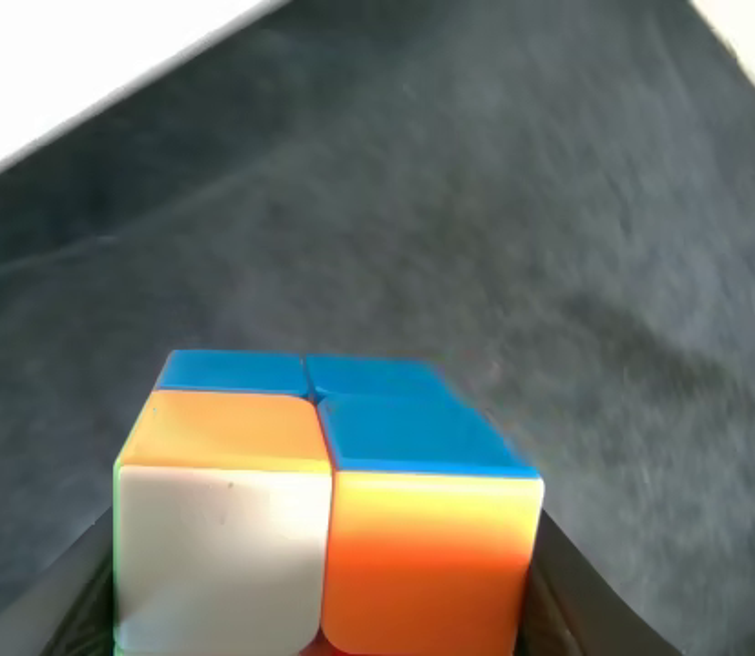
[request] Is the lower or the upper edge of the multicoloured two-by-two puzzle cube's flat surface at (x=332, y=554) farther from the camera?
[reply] Lower
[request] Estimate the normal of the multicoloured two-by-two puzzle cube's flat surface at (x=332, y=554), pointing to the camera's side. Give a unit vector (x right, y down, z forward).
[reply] [0.18, 0.15, -0.97]
